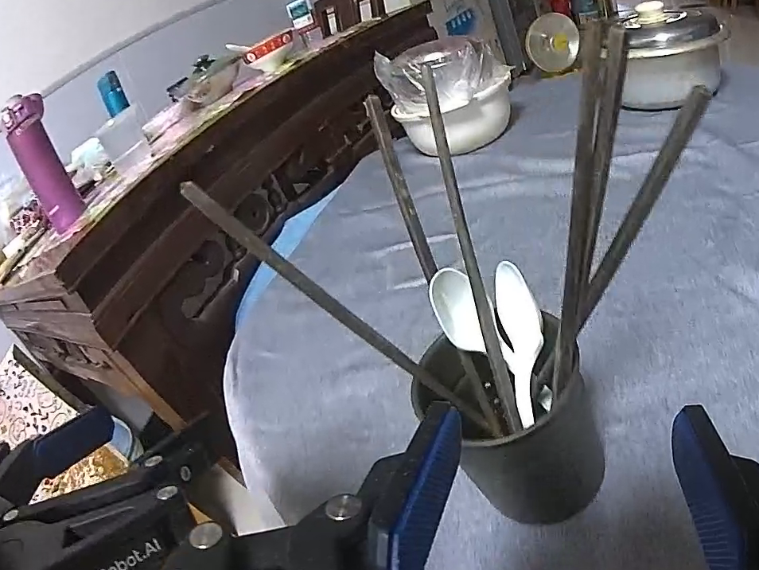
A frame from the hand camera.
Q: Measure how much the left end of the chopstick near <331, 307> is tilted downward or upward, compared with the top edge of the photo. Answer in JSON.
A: {"direction": "up", "degrees": 38}
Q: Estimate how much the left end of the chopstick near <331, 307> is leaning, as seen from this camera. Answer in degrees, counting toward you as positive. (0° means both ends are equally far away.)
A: 19
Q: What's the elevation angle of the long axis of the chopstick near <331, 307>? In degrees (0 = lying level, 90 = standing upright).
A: 68 degrees
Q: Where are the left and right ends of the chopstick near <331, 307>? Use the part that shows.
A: <184, 180> and <492, 422>
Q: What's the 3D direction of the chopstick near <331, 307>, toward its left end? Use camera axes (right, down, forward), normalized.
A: [-0.73, -0.59, -0.33]
